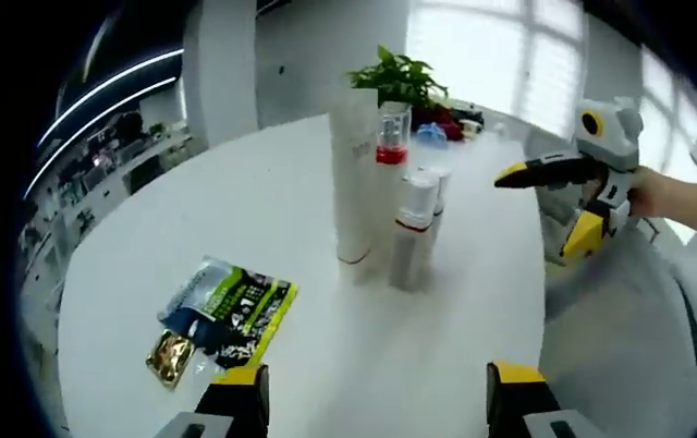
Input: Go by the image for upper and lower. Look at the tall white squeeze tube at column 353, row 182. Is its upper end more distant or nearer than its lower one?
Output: Nearer
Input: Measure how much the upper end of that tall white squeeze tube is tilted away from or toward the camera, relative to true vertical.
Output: Away from the camera by 2°
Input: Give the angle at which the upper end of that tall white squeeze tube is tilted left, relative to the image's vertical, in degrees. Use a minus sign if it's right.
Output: -1
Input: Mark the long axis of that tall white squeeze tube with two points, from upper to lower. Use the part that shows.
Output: column 356, row 89 and column 353, row 277
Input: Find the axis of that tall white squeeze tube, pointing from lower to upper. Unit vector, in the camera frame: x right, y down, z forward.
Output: (-0.01, -0.85, -0.53)
